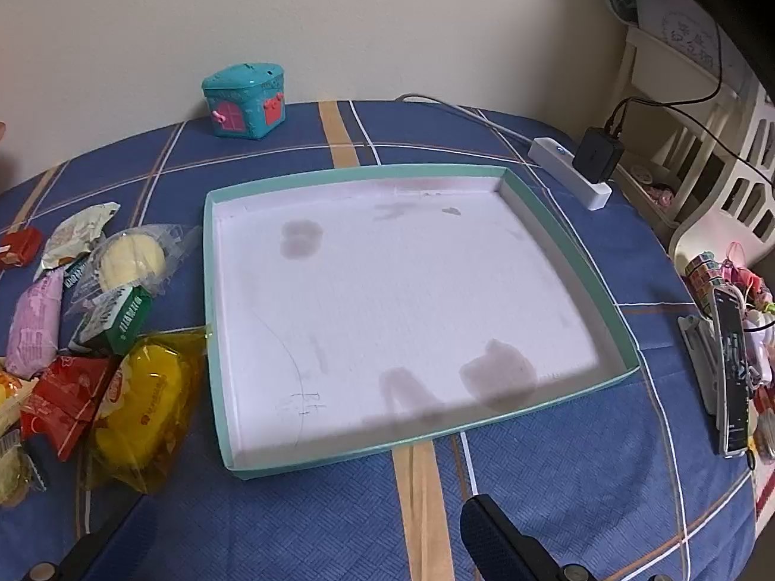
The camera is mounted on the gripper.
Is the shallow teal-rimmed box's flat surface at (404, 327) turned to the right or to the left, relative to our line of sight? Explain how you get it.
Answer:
Normal (right, down, forward): x=0.13, y=-0.63, z=-0.77
Result: Right.
